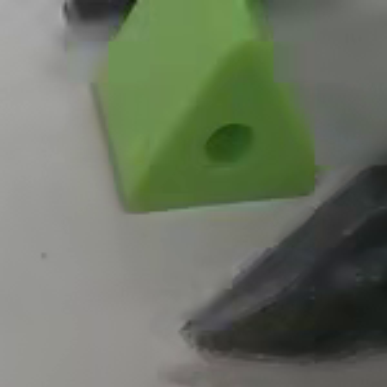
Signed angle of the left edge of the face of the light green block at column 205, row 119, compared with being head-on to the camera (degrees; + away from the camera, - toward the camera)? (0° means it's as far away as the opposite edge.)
-4
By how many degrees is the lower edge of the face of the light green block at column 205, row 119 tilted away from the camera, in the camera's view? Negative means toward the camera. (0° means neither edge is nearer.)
27
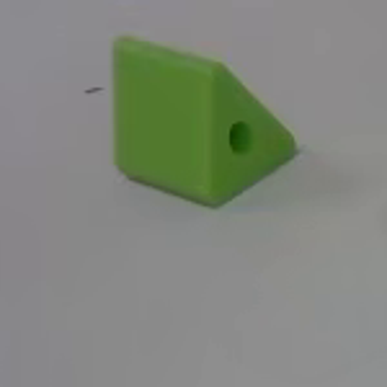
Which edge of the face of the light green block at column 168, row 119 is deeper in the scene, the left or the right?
the left edge
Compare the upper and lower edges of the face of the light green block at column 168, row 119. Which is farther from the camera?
the lower edge
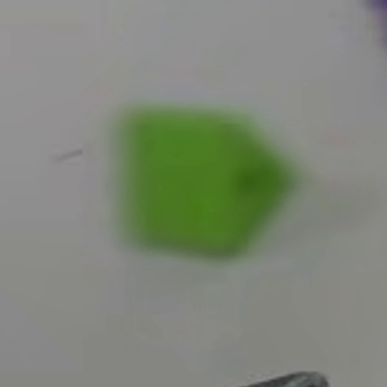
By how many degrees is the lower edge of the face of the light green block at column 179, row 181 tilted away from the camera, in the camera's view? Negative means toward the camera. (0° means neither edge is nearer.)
27
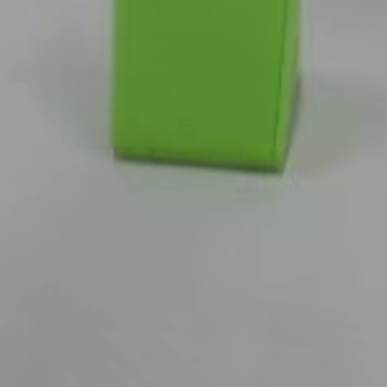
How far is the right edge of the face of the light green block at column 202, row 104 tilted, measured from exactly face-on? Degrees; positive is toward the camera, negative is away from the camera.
9
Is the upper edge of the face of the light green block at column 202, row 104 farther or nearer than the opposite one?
nearer
